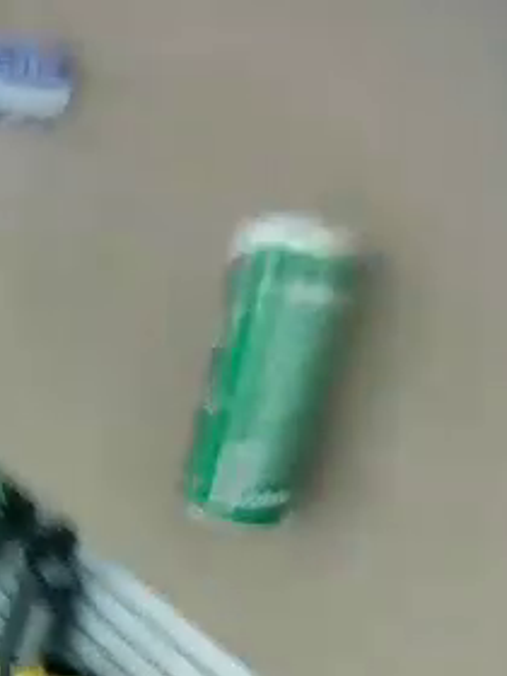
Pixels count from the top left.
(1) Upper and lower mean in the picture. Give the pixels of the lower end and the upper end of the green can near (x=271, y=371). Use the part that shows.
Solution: (x=230, y=524) and (x=305, y=217)
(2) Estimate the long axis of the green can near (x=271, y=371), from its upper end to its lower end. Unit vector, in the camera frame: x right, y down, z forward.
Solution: x=-0.24, y=0.94, z=0.23
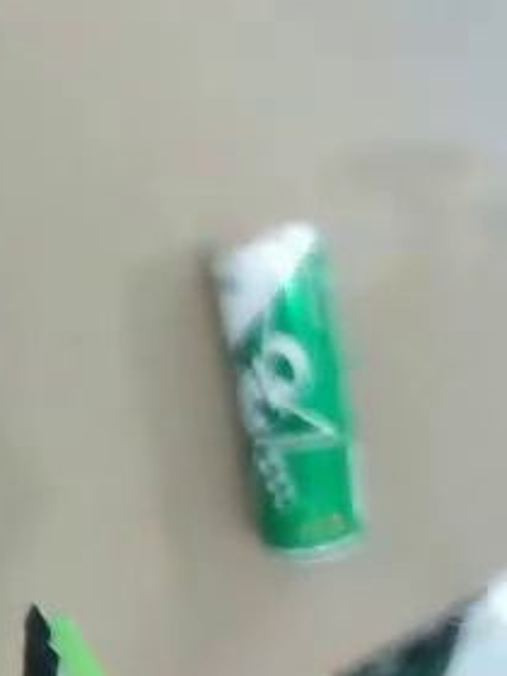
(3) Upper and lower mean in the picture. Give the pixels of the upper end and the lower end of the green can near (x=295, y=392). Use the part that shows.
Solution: (x=263, y=229) and (x=315, y=557)
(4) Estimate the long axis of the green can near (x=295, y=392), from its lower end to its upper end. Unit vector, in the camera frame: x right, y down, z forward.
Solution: x=-0.19, y=-0.98, z=-0.09
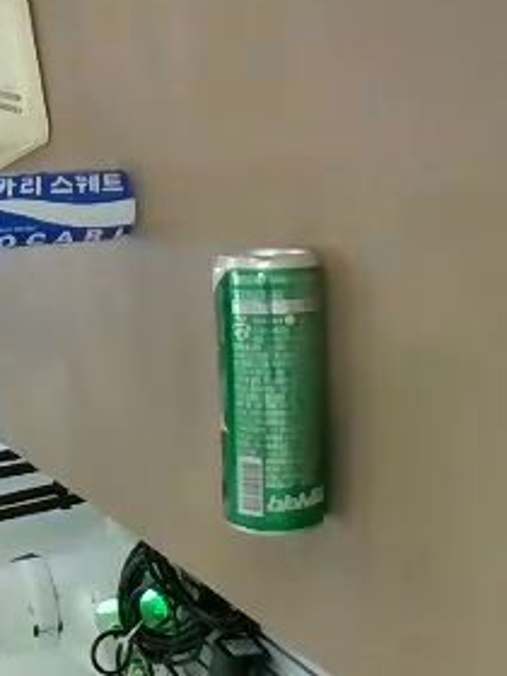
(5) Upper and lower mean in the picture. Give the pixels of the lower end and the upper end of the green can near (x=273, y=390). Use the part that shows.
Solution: (x=270, y=531) and (x=271, y=249)
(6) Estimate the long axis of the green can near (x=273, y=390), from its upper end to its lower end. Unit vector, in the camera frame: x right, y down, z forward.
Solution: x=0.00, y=0.99, z=0.13
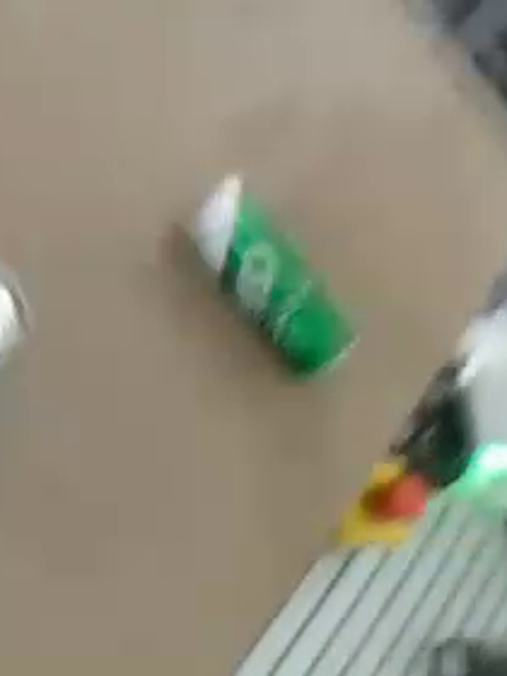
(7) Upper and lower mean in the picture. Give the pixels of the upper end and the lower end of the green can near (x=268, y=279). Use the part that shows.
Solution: (x=201, y=196) and (x=333, y=365)
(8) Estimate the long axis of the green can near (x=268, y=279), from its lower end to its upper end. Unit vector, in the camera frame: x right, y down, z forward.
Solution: x=-0.60, y=-0.78, z=-0.14
